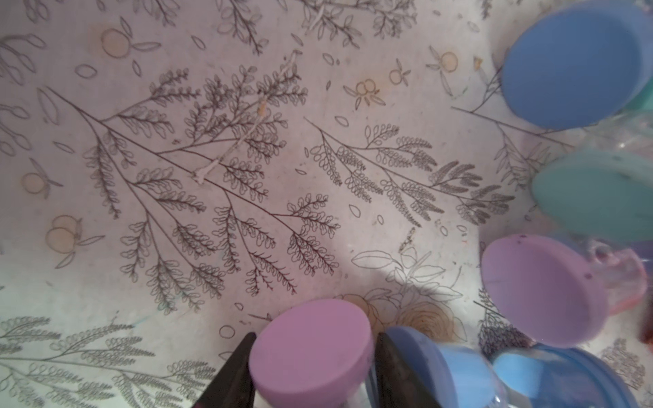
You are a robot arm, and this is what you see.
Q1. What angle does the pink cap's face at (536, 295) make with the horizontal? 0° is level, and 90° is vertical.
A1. 84°

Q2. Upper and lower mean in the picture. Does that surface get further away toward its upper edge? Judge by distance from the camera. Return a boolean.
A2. false

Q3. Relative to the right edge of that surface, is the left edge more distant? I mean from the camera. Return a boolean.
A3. true

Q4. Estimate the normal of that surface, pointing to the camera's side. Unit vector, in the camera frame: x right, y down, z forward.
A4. [-0.93, 0.21, -0.29]

